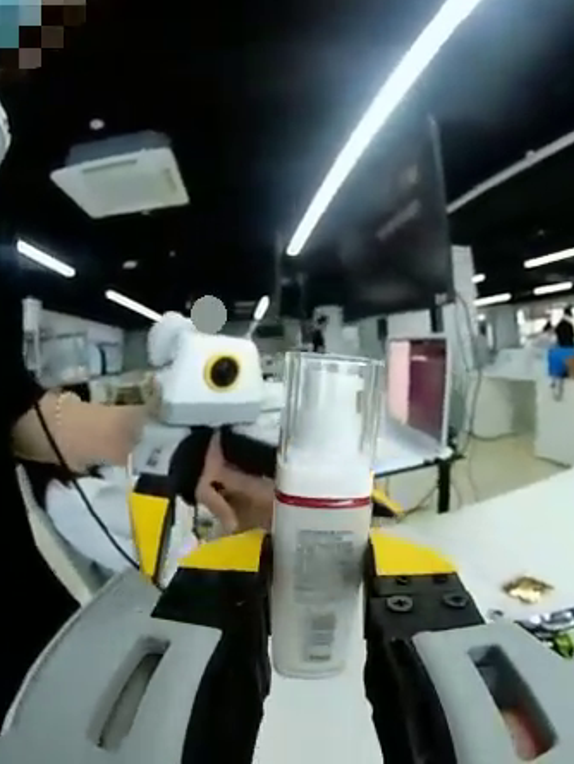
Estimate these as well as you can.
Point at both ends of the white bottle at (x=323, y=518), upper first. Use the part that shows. (x=333, y=355) and (x=312, y=679)
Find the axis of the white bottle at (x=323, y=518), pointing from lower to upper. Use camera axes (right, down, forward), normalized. x=0.06, y=-1.00, z=0.03
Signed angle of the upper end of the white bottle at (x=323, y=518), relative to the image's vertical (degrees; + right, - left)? 4
